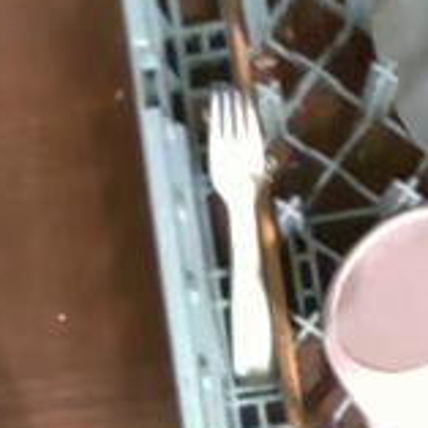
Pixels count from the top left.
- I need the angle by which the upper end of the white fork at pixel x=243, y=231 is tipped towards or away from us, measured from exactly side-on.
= 19° towards
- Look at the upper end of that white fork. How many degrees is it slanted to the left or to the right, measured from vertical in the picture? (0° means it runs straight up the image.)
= 5° left
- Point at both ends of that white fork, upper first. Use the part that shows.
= x=231, y=88 and x=255, y=377
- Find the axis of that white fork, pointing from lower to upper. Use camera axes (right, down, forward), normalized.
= (-0.09, -0.95, -0.30)
